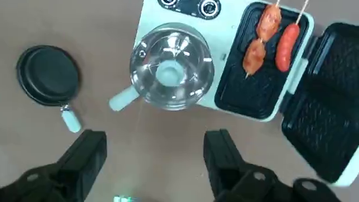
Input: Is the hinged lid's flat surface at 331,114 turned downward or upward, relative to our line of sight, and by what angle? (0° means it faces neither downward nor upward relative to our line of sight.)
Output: 11 deg upward.
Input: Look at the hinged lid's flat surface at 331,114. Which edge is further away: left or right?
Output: The left edge.
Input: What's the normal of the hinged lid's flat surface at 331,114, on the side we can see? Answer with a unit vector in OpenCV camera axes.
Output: [-0.96, -0.19, -0.21]
